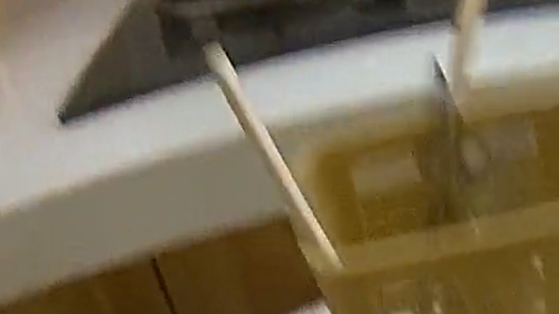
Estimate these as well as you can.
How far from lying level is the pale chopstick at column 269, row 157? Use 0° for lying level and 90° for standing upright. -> 74°
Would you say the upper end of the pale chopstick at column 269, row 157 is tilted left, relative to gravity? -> yes
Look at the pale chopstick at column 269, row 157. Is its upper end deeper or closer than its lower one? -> closer
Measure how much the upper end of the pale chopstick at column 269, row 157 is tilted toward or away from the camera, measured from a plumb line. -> 8° away from the camera
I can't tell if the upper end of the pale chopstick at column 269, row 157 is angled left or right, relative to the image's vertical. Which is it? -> left
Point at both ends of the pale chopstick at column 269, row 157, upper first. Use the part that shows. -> column 208, row 43 and column 336, row 269
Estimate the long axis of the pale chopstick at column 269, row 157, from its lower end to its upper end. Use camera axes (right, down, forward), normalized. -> x=-0.49, y=-0.81, z=-0.33
